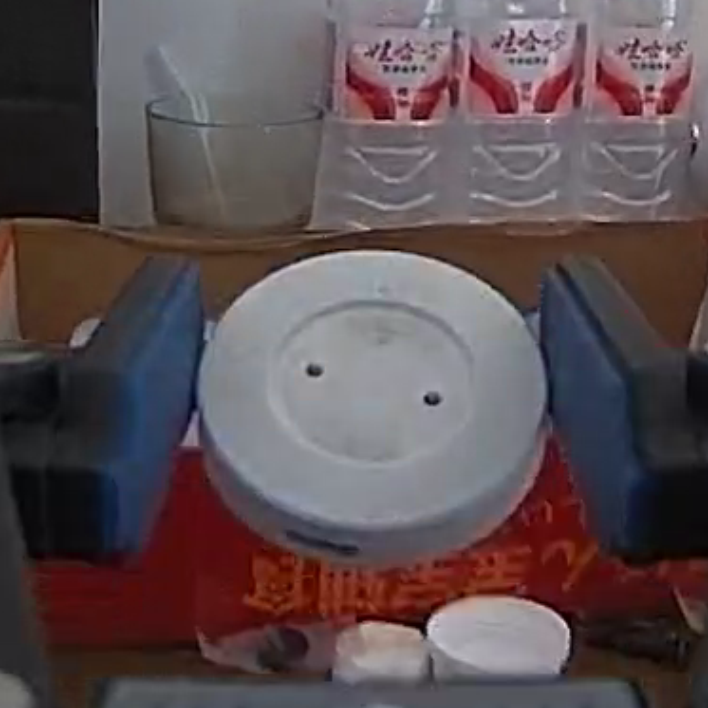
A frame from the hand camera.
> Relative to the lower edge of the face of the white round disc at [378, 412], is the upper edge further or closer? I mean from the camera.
Further
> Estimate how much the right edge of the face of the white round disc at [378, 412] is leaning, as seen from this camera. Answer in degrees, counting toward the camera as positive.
3
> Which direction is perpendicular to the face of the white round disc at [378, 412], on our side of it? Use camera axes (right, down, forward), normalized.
x=-0.07, y=-0.51, z=-0.86
